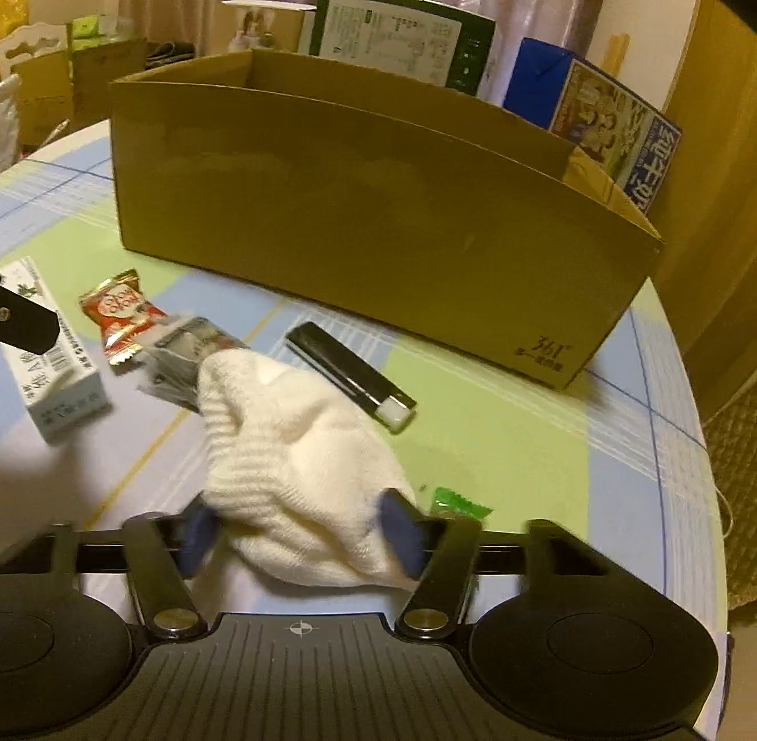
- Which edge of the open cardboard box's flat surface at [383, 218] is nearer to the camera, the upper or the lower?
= Upper
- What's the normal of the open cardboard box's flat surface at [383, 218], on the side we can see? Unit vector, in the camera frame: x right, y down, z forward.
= x=-0.18, y=0.70, z=-0.69
